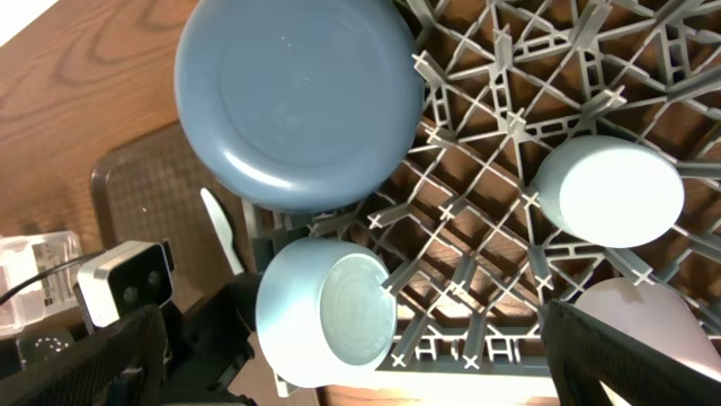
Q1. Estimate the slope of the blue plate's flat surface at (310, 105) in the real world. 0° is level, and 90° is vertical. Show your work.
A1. Normal (right, down, forward): x=0.14, y=0.09, z=-0.99
Up: x=-0.39, y=0.09, z=-0.91
Result: 31°

